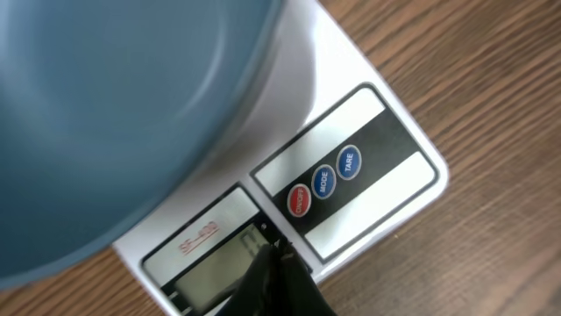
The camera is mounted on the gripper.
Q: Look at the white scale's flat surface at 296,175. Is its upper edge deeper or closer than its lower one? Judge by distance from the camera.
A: Closer.
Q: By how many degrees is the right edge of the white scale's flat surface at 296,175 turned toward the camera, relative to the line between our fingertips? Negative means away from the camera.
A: 4
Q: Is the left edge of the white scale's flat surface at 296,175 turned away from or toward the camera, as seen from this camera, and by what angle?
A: Away by 1°.
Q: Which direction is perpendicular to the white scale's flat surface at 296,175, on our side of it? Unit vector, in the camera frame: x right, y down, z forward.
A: x=-0.08, y=0.08, z=-0.99
